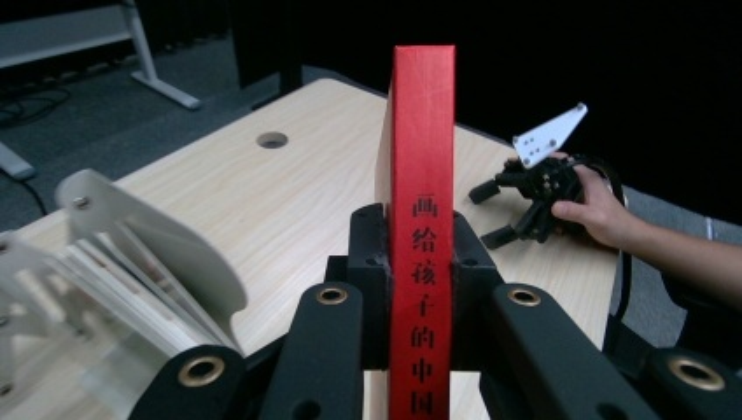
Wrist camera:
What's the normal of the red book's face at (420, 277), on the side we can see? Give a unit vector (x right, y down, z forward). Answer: [0.05, -0.07, -1.00]
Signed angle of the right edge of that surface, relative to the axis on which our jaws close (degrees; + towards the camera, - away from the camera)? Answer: -3
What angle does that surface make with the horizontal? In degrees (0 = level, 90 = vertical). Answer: 43 deg
